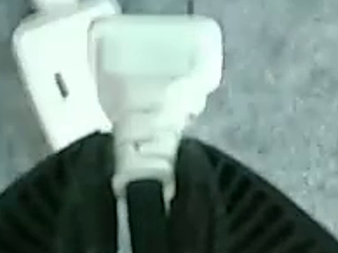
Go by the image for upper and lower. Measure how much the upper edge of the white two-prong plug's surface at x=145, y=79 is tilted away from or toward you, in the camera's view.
31° away from me
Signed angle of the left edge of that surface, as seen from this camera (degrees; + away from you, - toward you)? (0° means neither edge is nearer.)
8
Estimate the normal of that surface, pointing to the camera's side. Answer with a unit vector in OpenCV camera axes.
x=-0.09, y=-0.46, z=-0.88
